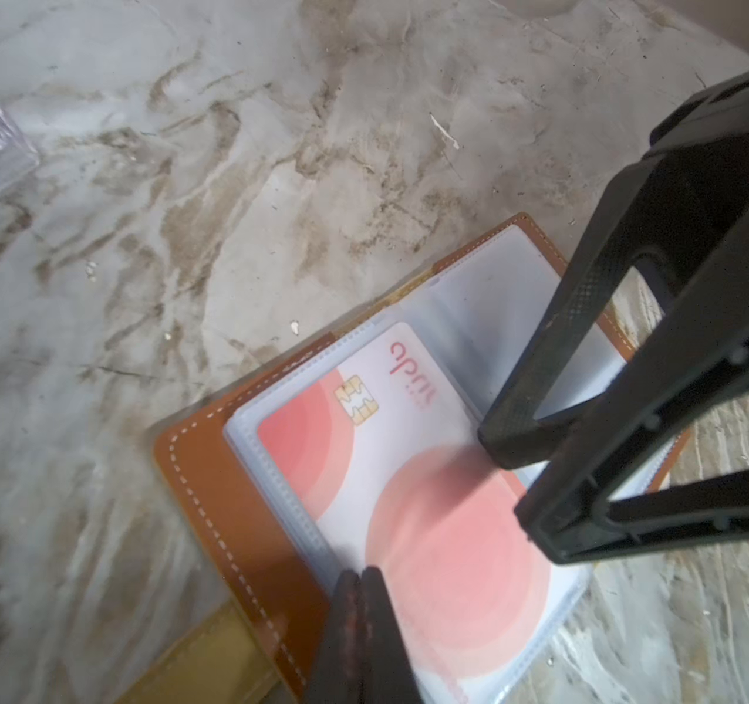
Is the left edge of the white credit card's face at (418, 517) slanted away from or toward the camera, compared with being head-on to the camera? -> Toward
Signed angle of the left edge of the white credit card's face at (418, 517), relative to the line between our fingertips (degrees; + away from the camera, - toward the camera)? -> -14
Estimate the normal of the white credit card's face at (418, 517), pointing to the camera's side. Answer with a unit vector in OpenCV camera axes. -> [0.28, -0.32, -0.91]
